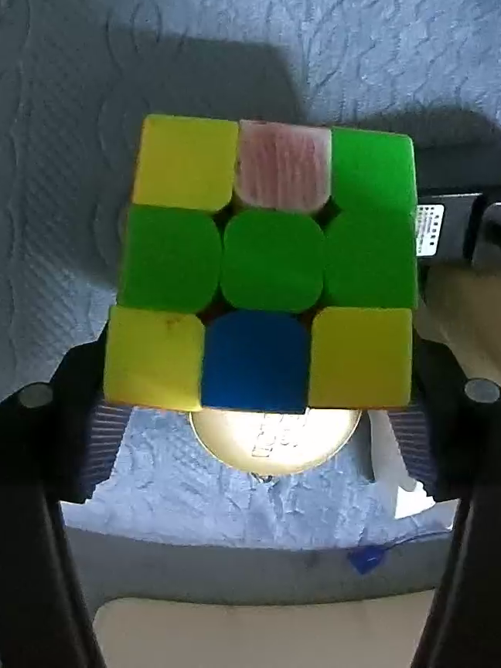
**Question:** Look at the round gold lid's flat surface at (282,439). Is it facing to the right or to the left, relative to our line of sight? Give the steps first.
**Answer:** Normal (right, down, forward): x=0.08, y=0.47, z=-0.88
Result: right

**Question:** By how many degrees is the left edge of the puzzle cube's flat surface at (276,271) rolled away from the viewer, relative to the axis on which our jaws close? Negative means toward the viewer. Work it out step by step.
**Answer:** Normal (right, down, forward): x=0.00, y=0.06, z=-1.00
Line between the fingertips: x=1.00, y=0.00, z=0.01
Result: 0

